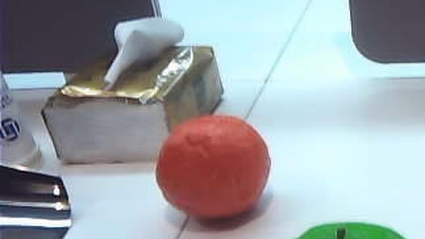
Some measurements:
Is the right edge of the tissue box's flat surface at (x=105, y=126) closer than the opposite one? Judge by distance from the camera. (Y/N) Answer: Y
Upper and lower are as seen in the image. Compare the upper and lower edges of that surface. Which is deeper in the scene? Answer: the lower edge
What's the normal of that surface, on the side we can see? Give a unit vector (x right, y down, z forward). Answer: (-0.32, 0.39, -0.87)
